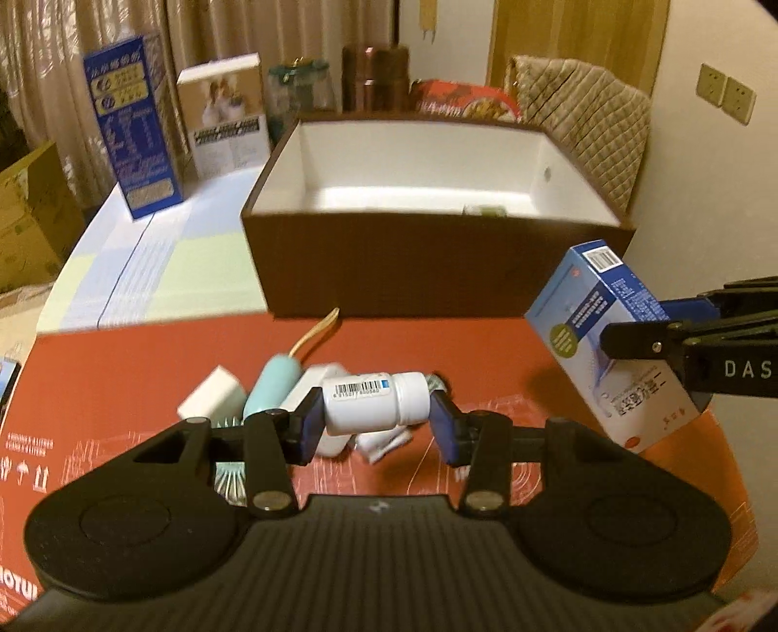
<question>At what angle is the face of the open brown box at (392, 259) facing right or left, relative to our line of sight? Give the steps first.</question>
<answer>Normal (right, down, forward): (0.01, 0.77, -0.63)
Result: Right by 2°.</answer>
